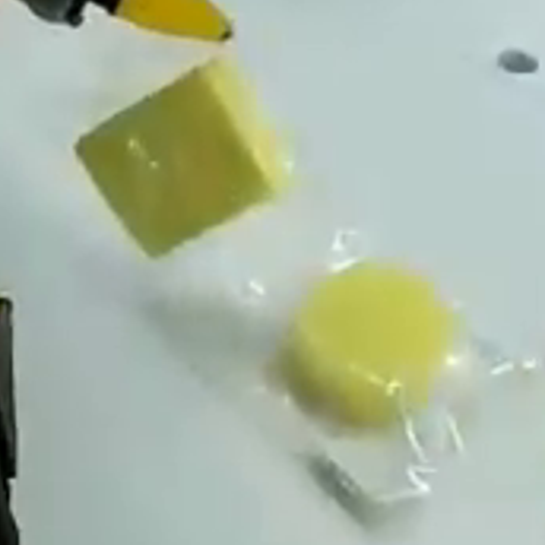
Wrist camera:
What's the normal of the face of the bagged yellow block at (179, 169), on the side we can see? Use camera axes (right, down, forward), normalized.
(-0.29, 0.56, -0.78)
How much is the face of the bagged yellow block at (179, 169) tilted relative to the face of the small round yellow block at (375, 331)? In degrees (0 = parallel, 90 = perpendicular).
72°
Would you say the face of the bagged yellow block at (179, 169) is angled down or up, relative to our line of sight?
down
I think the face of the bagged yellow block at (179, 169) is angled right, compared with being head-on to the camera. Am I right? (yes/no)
no
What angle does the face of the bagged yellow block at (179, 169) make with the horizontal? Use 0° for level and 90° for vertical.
76°
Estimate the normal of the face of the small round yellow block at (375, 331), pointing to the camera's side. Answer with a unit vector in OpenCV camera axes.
(-0.09, -0.60, -0.79)
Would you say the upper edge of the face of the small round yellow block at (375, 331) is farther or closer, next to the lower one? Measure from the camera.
farther
